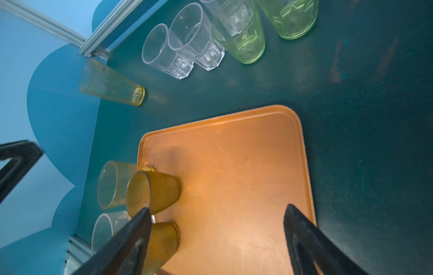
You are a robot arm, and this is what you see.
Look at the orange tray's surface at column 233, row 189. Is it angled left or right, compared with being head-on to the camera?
Left

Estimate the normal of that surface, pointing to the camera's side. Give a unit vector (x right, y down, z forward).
(-0.54, -0.16, -0.83)

